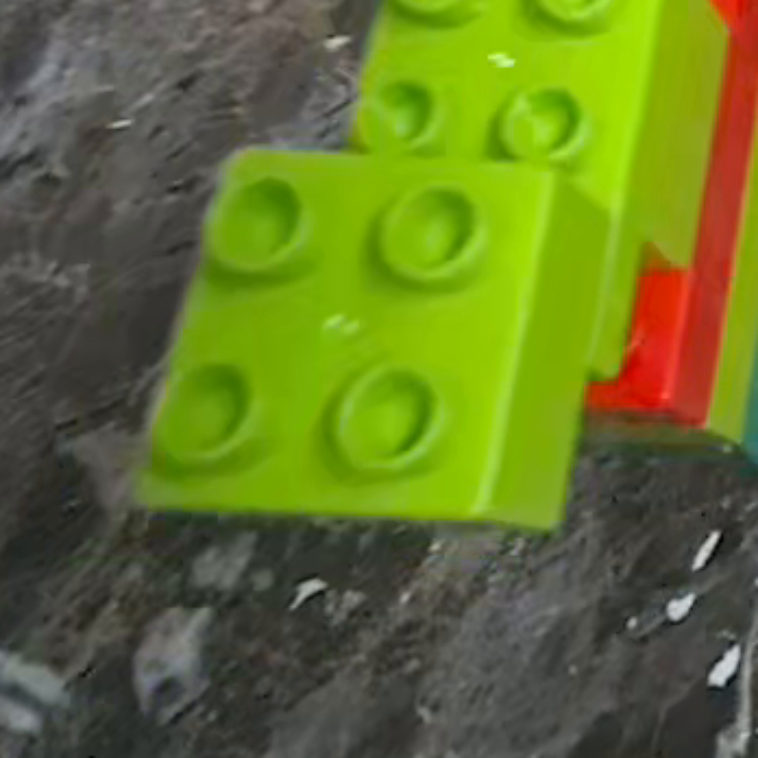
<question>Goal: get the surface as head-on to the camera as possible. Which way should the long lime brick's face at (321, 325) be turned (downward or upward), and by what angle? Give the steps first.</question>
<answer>Normal (right, down, forward): (-0.33, -0.20, -0.92)
Result: Turn it 14° down</answer>
